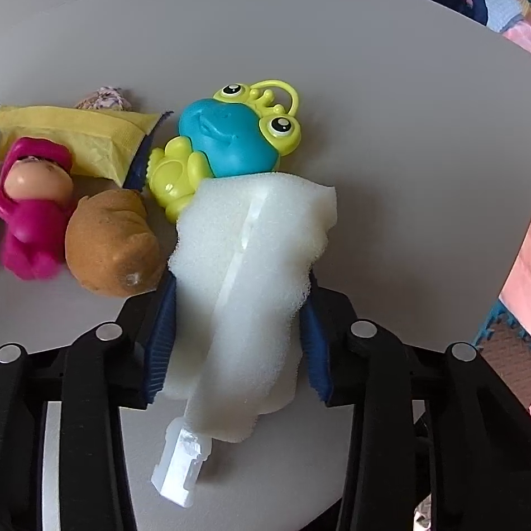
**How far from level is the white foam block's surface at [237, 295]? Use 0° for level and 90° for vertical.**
14 deg

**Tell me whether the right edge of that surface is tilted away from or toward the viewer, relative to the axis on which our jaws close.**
toward the viewer

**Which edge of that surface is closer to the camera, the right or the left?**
the right edge

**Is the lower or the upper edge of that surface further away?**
the upper edge

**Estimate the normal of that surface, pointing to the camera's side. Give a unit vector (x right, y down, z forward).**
(-0.24, -0.34, -0.91)

